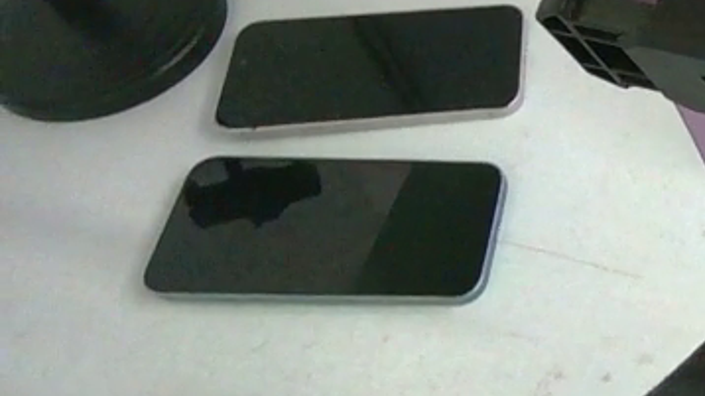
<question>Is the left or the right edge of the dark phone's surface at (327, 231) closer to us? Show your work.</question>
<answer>Normal (right, down, forward): x=-0.38, y=-0.50, z=-0.78
Result: the right edge</answer>
